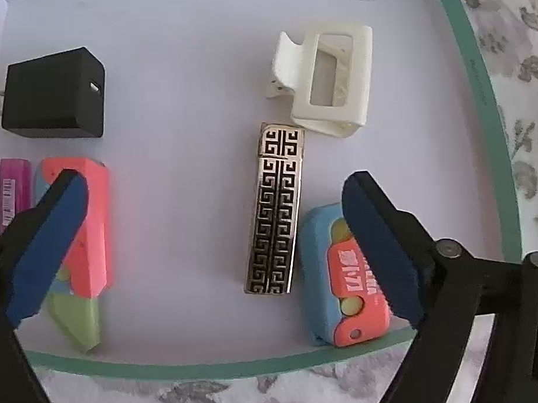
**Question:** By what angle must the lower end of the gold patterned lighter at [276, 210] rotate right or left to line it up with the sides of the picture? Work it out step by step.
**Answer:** Ends: lower [271, 295]; upper [279, 124]
Result: Turn it 3 degrees right.

